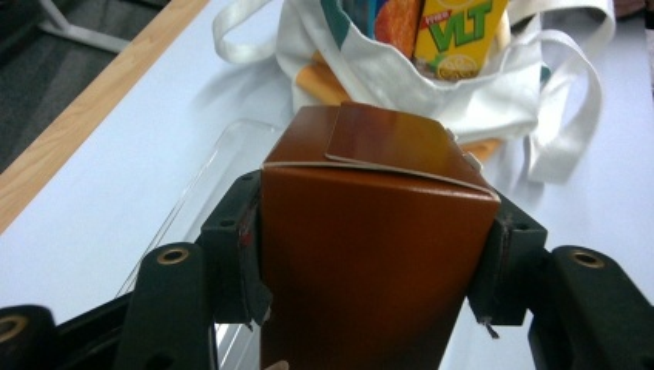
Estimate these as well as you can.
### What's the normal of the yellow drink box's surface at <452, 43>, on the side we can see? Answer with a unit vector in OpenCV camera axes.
[-0.26, 0.83, -0.49]

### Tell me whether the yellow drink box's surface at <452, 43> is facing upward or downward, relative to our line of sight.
Downward

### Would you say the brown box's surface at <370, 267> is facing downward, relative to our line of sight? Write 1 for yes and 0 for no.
1

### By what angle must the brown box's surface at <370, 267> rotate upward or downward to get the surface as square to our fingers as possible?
Turn it upward by 6°

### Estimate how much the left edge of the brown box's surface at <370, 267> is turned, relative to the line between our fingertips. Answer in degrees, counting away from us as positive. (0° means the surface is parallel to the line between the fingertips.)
3

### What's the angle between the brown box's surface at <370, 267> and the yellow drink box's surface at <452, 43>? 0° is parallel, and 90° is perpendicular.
37°

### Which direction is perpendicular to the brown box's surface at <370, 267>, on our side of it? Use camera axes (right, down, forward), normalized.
[-0.06, 0.40, -0.92]

